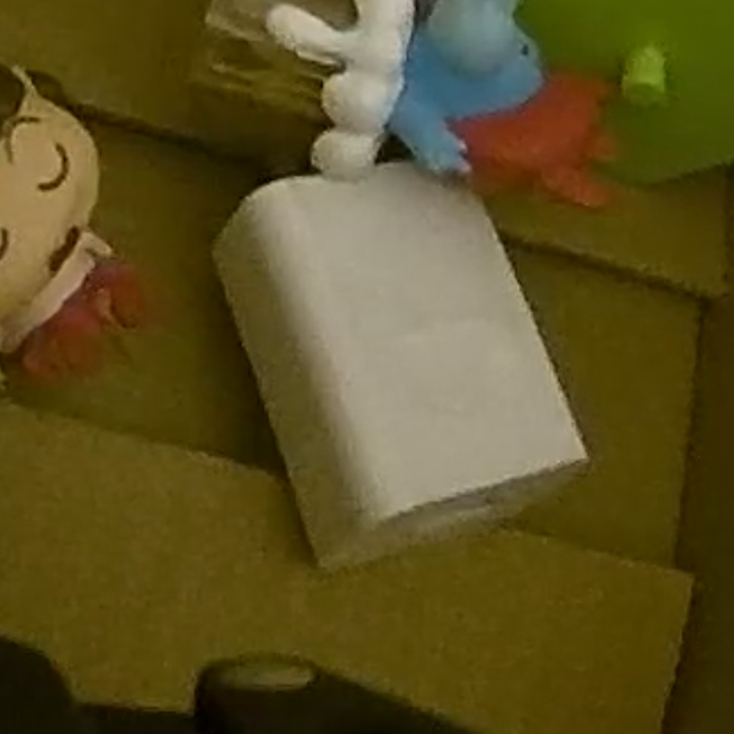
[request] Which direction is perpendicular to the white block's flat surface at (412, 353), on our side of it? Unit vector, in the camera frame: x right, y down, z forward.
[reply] (0.46, -0.28, -0.84)
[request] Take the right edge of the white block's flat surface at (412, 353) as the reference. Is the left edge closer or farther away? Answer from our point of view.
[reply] closer
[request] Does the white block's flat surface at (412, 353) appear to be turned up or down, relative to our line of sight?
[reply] up
